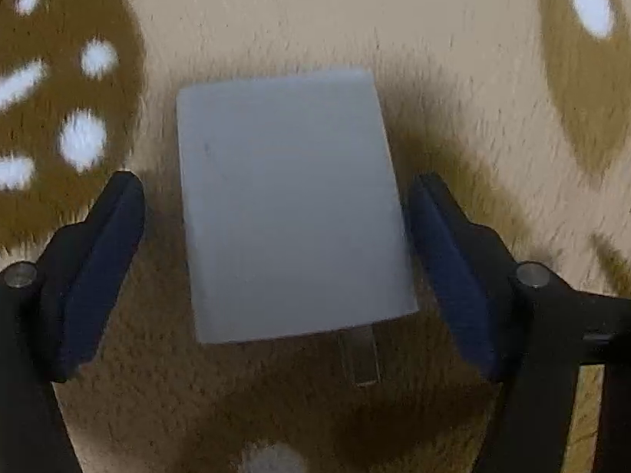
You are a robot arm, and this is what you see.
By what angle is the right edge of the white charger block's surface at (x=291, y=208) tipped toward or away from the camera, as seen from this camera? away from the camera by 3 degrees
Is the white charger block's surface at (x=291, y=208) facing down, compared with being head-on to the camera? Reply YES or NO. NO
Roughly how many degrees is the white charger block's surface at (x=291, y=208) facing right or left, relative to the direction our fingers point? right by 1 degree
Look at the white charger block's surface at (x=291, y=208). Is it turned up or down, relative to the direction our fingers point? up
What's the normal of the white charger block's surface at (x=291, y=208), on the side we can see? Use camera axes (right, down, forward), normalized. [0.10, -0.13, -0.99]
